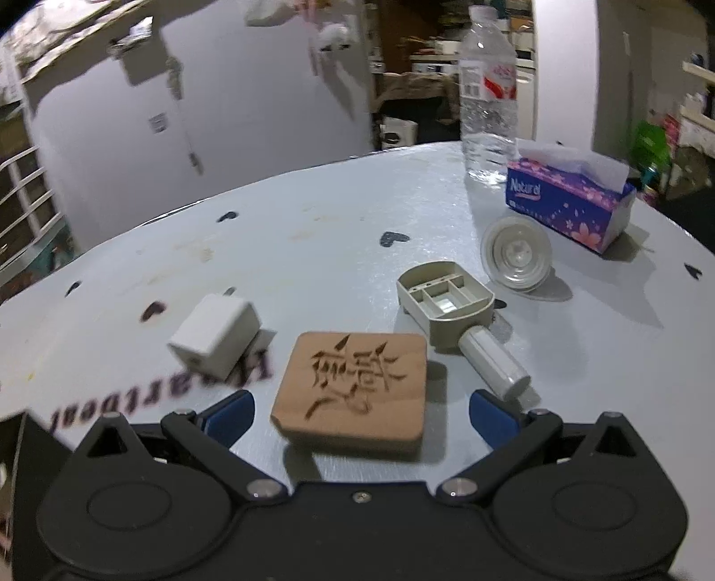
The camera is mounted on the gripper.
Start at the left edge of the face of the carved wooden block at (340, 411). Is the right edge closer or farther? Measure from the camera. closer
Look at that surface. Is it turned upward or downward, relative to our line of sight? up
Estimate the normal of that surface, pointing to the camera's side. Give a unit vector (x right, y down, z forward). (-0.13, -0.76, -0.64)
